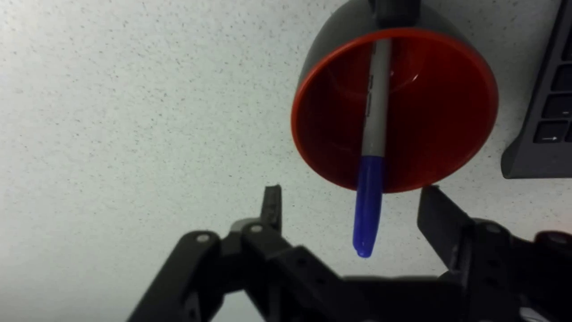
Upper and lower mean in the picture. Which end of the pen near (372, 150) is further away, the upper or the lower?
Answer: Upper
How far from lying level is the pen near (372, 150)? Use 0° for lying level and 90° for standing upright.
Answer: 54 deg
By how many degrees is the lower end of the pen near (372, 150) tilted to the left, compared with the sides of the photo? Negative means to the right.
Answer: 4
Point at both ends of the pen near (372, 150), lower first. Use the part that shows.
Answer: (363, 257) and (381, 38)
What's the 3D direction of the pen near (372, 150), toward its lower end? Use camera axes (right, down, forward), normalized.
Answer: (-0.13, 0.97, -0.19)
